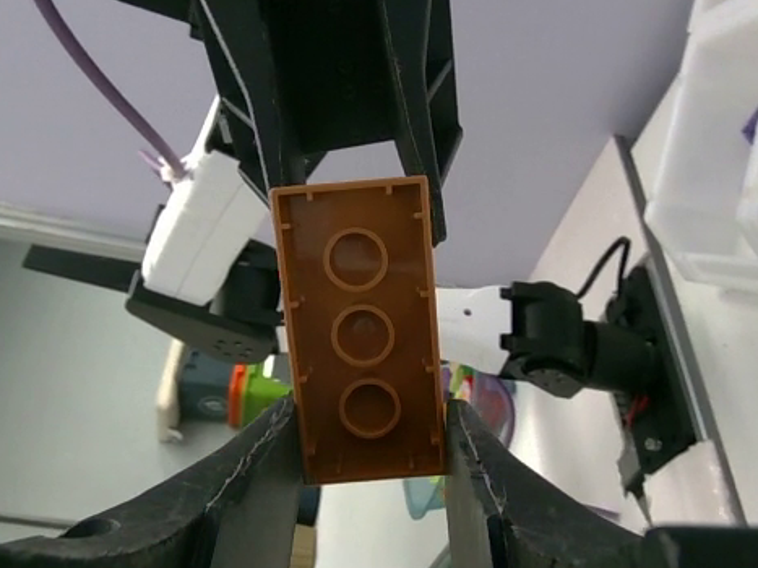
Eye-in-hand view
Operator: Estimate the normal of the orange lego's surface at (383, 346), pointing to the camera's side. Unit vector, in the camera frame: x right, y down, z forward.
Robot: x=0.01, y=0.01, z=-1.00
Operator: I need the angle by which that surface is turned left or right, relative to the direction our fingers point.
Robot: right by 4°
